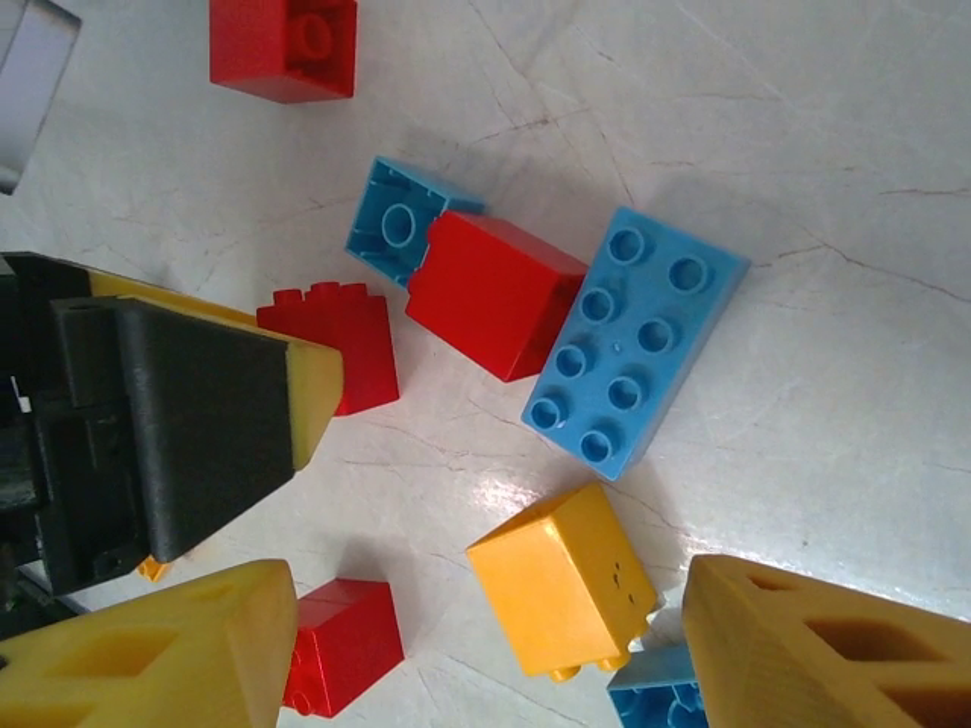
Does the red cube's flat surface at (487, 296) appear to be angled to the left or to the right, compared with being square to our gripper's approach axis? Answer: left
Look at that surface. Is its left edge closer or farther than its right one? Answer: farther
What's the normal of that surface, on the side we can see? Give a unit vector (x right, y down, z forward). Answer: x=-0.53, y=0.11, z=-0.84
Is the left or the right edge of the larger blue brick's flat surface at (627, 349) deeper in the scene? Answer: left
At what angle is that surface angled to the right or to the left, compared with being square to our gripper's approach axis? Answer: 33 deg left
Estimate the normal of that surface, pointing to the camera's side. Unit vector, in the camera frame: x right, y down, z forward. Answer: x=-0.52, y=0.12, z=-0.85
